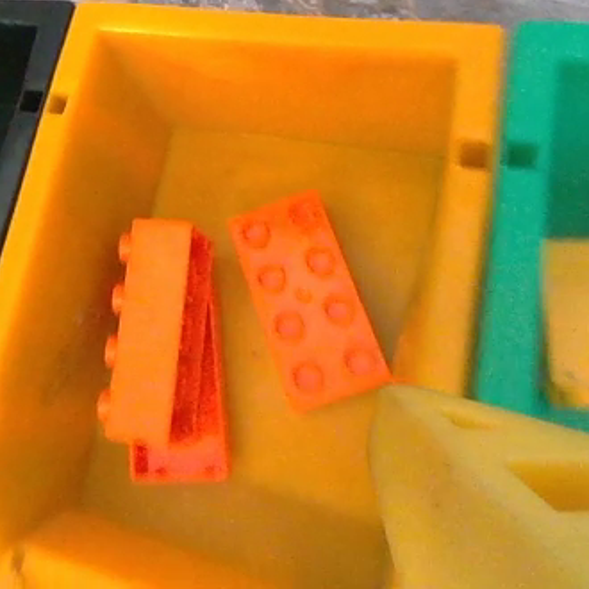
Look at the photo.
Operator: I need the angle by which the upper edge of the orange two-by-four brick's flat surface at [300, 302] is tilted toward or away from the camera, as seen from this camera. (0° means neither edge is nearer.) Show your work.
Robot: Normal (right, down, forward): (-0.11, -0.13, -0.98)
Result: Away from the camera by 7°.
